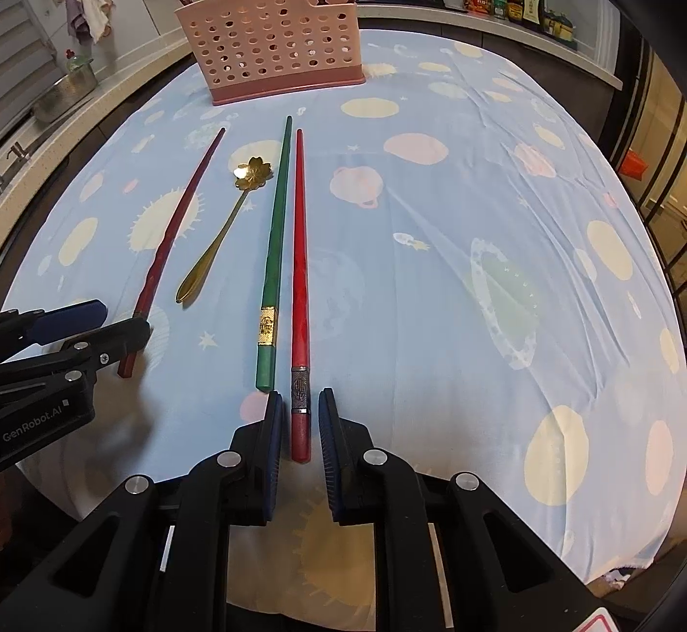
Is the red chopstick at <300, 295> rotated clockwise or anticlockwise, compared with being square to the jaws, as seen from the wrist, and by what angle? 0 deg
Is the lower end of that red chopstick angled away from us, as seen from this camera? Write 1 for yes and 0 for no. 0
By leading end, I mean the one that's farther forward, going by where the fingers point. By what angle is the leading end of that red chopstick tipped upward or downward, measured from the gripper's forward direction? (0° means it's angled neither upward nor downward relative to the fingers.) up by 50 deg
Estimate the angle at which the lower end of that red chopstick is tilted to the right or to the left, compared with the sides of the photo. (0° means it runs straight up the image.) 0 deg
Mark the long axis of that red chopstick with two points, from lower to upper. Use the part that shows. <300, 463> and <299, 129>
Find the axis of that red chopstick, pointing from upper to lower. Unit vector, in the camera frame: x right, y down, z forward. [0.07, 0.89, -0.45]
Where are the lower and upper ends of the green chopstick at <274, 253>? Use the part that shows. <263, 392> and <290, 116>
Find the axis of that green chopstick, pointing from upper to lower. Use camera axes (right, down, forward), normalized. [0.04, 0.89, -0.46]
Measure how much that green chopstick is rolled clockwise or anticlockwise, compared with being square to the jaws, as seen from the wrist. clockwise by 2 deg
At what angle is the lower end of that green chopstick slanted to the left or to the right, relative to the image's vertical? left by 6 deg
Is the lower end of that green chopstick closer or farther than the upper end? closer
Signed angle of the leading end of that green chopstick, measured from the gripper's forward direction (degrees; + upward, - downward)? 50
